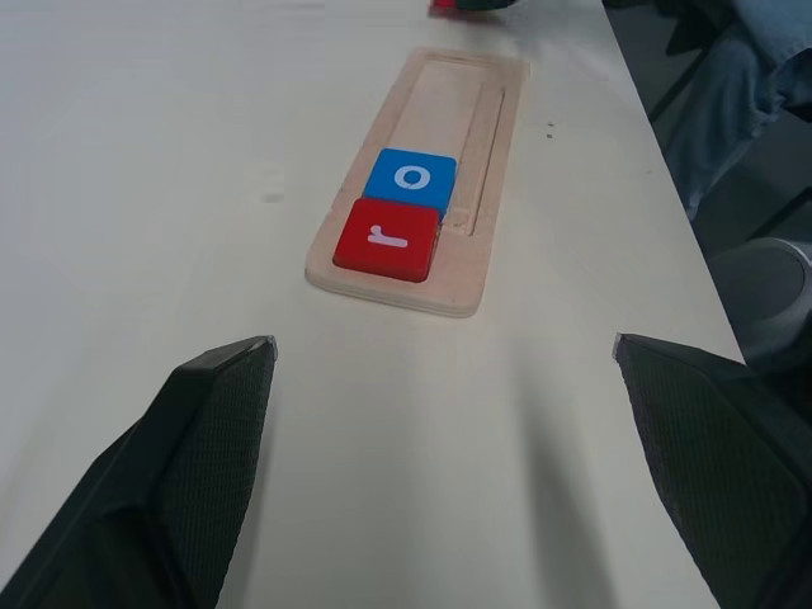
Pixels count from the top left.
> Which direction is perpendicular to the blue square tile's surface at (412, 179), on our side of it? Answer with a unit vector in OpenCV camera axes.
x=0.04, y=-0.64, z=-0.77
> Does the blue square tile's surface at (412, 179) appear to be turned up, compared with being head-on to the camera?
Yes.
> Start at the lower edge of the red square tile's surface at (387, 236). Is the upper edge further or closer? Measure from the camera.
Further.
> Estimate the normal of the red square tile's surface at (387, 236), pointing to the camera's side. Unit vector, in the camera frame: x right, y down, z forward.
x=0.03, y=-0.61, z=-0.79
